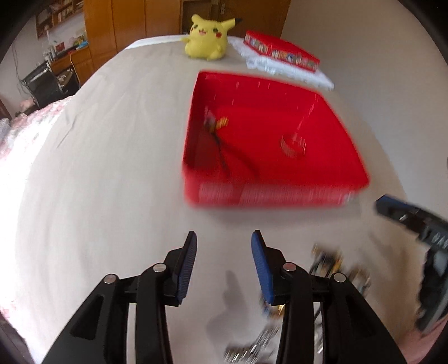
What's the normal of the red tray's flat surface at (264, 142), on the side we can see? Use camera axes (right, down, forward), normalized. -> (0.13, -0.49, -0.86)
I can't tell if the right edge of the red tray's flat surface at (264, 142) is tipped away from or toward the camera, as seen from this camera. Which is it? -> away
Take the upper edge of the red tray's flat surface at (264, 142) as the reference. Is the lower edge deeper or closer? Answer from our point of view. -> closer
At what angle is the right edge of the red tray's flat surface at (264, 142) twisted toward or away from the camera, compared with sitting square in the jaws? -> away by 7°
